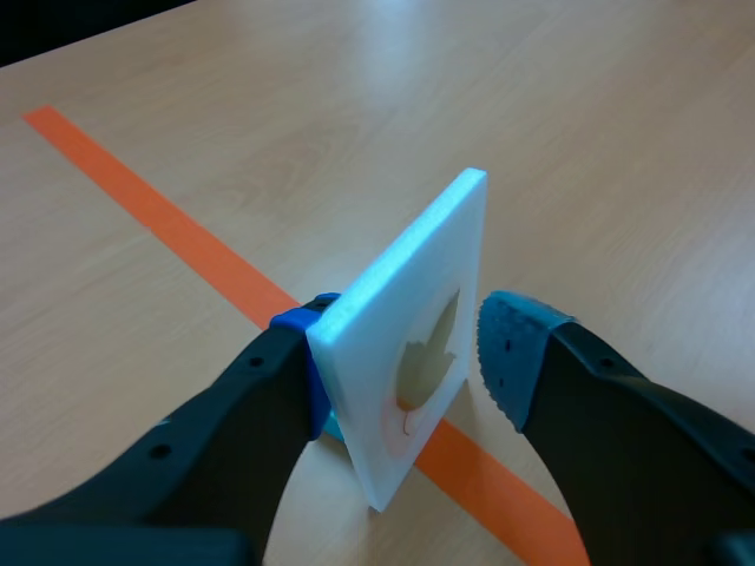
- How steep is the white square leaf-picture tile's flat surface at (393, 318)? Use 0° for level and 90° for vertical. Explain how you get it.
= Normal (right, down, forward): x=0.80, y=0.30, z=-0.52
Up: x=-0.05, y=-0.66, z=-0.75
Result: 81°
